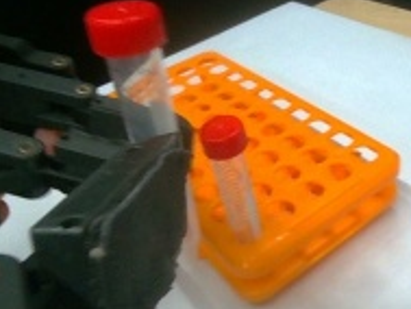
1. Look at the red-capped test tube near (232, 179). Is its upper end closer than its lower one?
yes
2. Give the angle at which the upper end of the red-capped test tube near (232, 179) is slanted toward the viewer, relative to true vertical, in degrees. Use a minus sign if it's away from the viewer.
5
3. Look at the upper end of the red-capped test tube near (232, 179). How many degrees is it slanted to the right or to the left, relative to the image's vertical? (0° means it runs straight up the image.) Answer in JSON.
{"direction": "left", "degrees": 13}
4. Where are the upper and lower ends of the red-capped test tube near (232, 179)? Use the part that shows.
(217, 116) and (248, 242)
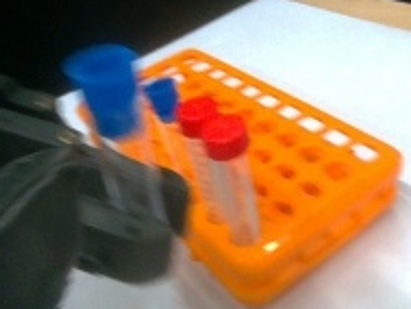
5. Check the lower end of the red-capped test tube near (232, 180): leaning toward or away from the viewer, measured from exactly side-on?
away
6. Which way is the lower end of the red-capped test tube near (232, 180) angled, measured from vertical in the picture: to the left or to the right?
right
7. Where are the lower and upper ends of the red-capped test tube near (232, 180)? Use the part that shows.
(246, 245) and (217, 116)
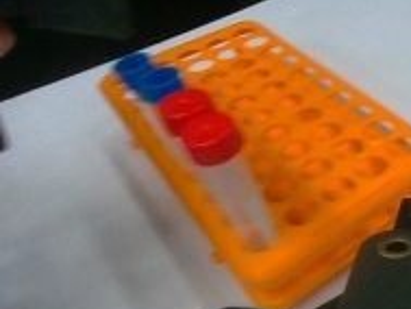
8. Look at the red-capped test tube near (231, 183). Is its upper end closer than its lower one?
yes
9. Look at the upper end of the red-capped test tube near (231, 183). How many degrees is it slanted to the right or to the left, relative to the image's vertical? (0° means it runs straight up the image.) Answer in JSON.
{"direction": "left", "degrees": 28}
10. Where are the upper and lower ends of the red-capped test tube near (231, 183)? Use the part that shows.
(195, 116) and (266, 247)
